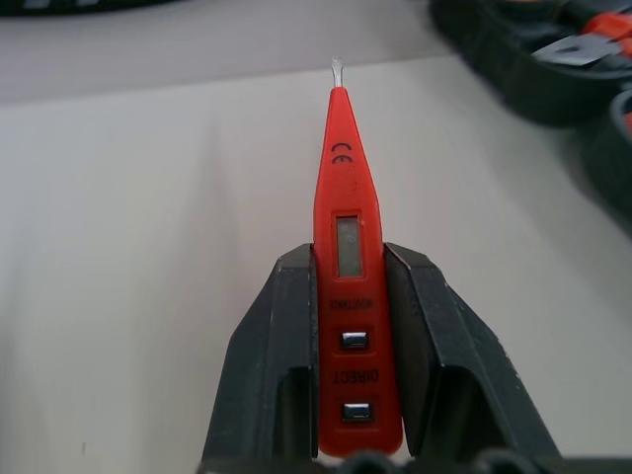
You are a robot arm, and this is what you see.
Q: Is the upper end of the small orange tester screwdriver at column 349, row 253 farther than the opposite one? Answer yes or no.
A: yes
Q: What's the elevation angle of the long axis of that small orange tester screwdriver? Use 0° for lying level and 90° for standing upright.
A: 7°
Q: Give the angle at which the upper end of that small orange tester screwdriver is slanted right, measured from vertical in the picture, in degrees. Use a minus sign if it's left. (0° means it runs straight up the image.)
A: -4
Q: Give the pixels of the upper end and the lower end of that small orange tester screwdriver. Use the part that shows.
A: column 336, row 58 and column 362, row 456
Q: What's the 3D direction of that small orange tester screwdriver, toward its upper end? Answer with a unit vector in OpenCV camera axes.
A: x=-0.01, y=-0.87, z=0.50
